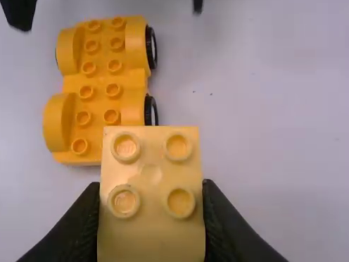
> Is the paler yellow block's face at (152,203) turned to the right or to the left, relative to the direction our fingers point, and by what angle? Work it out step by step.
Normal (right, down, forward): x=0.07, y=-0.18, z=-0.98
Fingers: x=-0.08, y=-0.54, z=0.84
Result: 0 degrees
